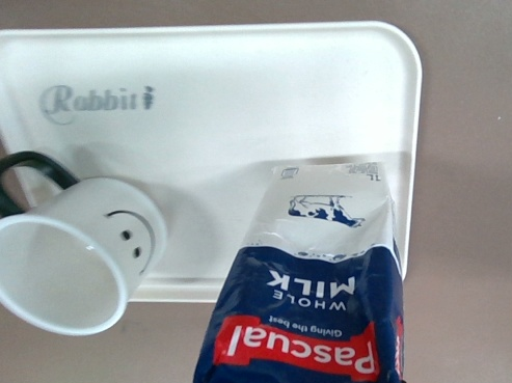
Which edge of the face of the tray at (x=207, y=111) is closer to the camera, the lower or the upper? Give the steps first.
Normal (right, down, forward): x=-0.20, y=0.38, z=-0.90
Result: the upper edge

